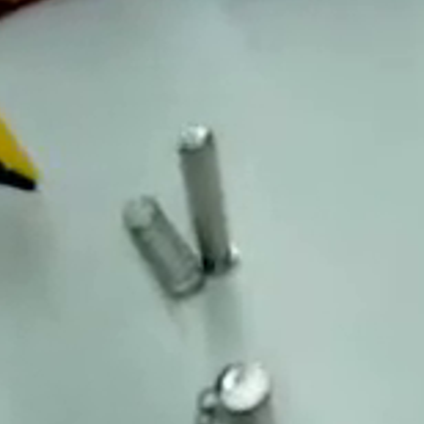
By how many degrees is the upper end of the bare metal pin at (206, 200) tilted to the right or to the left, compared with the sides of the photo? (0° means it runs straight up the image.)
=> left by 10°
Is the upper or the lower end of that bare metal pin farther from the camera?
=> lower
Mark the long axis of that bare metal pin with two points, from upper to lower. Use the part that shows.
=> (194, 127) and (219, 273)
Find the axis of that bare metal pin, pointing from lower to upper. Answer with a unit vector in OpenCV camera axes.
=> [-0.15, -0.76, -0.63]
